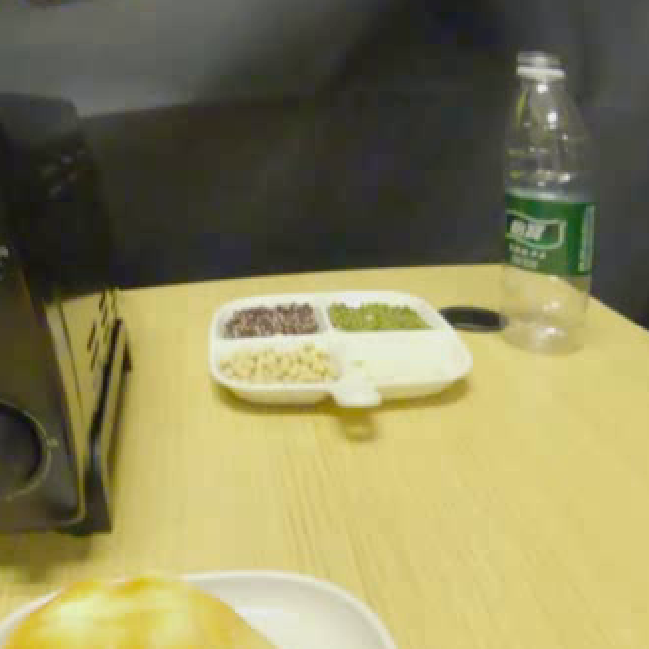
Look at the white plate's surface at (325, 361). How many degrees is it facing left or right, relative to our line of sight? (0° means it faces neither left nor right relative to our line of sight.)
2° right
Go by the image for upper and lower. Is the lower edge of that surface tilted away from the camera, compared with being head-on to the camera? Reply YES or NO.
NO
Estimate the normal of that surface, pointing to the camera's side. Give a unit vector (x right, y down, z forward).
(0.01, -0.90, -0.43)
